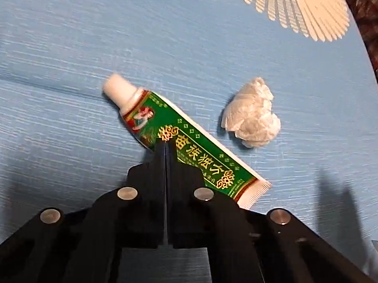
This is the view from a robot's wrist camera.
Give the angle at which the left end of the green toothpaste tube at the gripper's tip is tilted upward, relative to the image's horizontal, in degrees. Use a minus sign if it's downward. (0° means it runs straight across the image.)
37

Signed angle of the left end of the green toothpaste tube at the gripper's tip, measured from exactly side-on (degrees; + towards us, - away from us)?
6

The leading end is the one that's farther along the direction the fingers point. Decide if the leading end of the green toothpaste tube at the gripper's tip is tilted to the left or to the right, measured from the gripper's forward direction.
to the left

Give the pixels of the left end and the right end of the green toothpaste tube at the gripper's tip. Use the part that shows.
107,79 and 262,197

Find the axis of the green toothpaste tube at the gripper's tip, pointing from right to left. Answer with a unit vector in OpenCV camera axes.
[-0.79, -0.61, -0.10]

